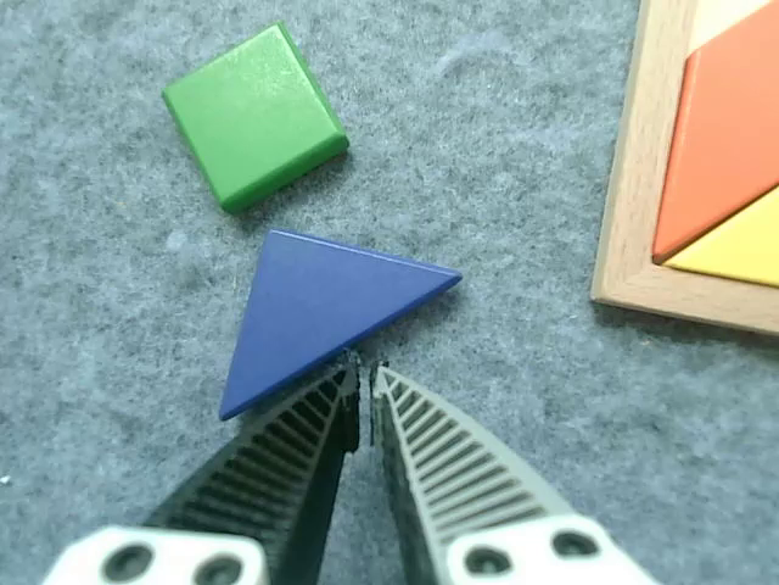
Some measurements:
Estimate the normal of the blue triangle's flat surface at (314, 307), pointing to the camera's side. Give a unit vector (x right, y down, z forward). (-0.09, -0.11, -0.99)
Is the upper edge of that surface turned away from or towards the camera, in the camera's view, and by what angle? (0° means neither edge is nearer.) away from the camera by 5 degrees
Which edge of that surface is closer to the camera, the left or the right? the right edge
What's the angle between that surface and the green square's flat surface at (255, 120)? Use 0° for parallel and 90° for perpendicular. 0 degrees
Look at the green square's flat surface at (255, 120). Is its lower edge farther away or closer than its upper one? closer
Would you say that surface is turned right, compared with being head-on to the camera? no
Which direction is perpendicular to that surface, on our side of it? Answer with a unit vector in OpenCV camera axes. (-0.09, -0.11, -0.99)
